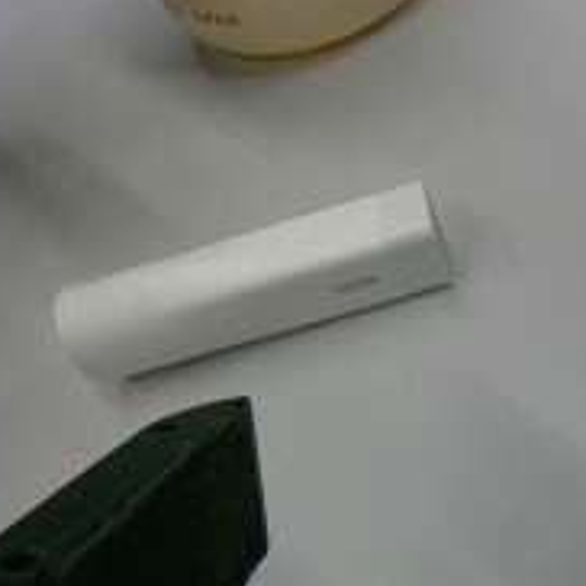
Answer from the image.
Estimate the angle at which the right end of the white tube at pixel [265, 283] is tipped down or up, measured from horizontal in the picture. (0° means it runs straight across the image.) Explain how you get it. Ends: right [438, 230]; left [64, 345]
Result: 17° up
